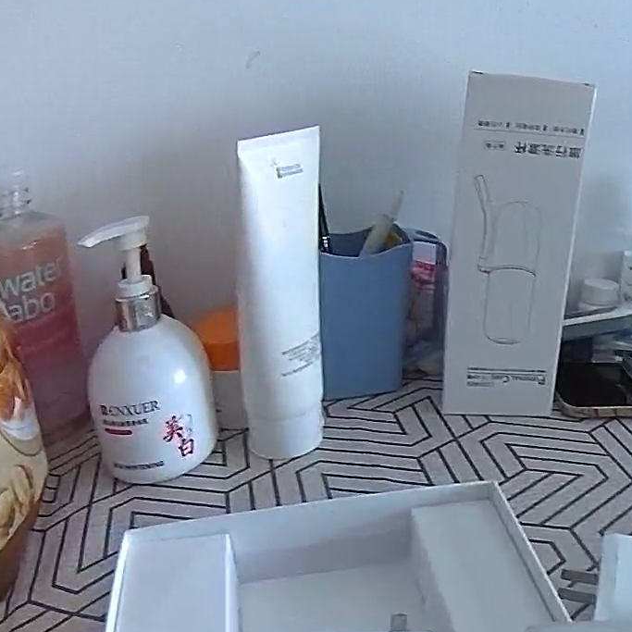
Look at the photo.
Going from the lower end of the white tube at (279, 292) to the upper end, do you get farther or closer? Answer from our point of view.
Closer
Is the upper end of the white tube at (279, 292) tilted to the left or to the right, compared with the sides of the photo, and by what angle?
To the left by 1°
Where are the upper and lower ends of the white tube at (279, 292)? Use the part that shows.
(281, 128) and (289, 458)
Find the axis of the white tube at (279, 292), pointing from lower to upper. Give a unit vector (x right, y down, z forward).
(-0.04, -0.96, -0.28)
